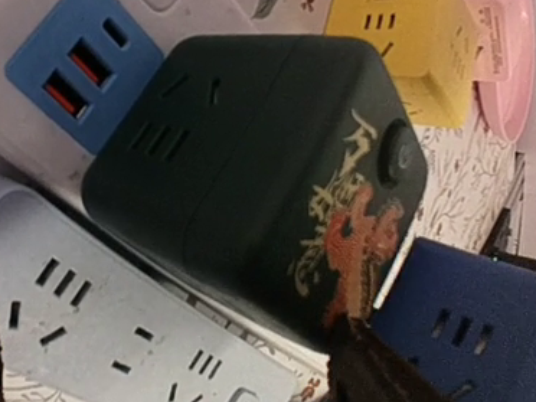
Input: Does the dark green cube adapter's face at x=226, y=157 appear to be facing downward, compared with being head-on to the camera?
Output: no
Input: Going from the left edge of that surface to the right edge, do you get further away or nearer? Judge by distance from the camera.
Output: nearer
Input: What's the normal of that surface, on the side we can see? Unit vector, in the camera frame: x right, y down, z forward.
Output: x=-0.46, y=-0.46, z=-0.76
